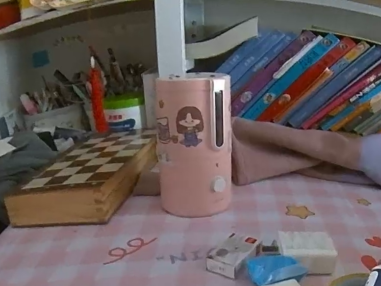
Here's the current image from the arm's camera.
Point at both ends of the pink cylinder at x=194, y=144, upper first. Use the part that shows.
x=190, y=73 and x=199, y=216
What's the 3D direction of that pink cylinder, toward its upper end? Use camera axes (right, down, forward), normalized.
[-0.07, -0.96, -0.27]
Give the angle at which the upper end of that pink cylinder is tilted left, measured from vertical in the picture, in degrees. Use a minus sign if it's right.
4
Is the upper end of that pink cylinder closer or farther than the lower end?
Closer.
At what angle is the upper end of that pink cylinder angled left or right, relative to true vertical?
Left by 1°.
